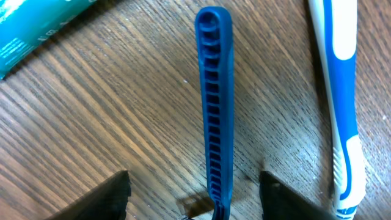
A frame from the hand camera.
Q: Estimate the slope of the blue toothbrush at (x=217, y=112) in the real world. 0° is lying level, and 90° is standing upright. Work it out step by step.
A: Ends: lower (x=219, y=219); upper (x=214, y=6)
Axis, upper to lower (right, down, forward): x=0.07, y=0.89, z=0.45
Up: x=-0.10, y=0.42, z=-0.90
Result: 3°.
